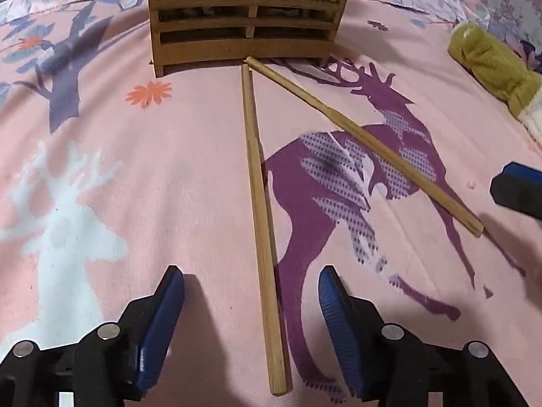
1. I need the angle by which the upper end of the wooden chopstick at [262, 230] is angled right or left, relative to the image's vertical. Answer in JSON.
{"direction": "left", "degrees": 6}
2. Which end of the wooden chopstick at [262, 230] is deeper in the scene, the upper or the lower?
upper
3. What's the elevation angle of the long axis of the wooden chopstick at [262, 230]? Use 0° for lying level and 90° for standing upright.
0°
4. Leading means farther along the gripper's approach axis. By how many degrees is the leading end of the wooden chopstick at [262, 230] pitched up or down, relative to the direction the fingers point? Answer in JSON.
{"direction": "up", "degrees": 42}
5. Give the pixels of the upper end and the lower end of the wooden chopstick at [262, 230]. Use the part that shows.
[244, 64] and [279, 395]
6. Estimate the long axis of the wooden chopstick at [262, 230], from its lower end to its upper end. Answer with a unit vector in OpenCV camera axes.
[-0.11, -0.86, 0.51]
